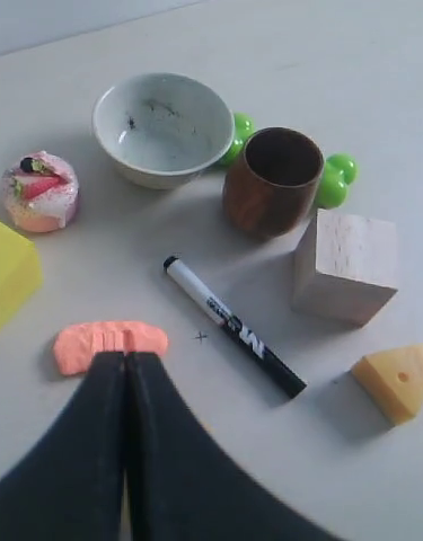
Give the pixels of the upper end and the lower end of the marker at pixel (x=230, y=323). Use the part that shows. (x=166, y=259) and (x=299, y=392)
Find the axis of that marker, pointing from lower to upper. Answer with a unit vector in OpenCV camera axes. x=-0.69, y=-0.68, z=0.26
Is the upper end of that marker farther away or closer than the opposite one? farther away
